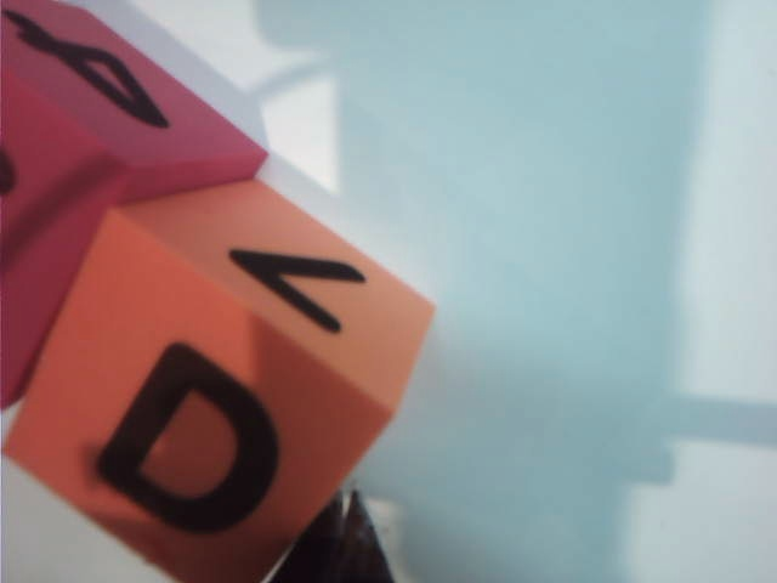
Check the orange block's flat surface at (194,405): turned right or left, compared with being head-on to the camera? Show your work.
Normal (right, down, forward): [-0.19, 0.21, -0.96]
Result: left

